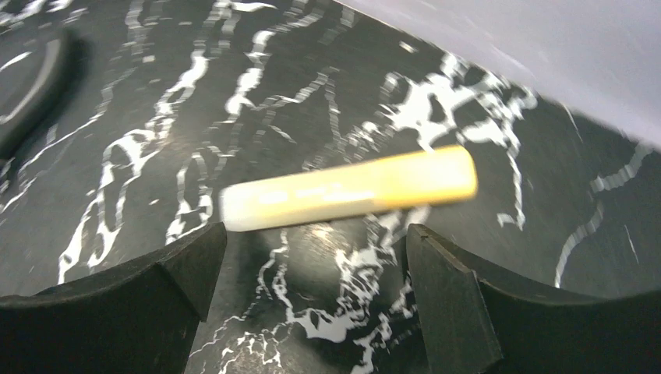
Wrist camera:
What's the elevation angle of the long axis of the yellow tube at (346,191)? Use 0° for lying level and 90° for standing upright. 3°
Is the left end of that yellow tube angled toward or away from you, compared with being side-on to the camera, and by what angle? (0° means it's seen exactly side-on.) Away by 6°
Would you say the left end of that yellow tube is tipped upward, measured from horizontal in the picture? No
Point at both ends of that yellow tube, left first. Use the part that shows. (221,211) and (475,170)
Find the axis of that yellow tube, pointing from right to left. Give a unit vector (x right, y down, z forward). (-0.98, 0.16, 0.14)
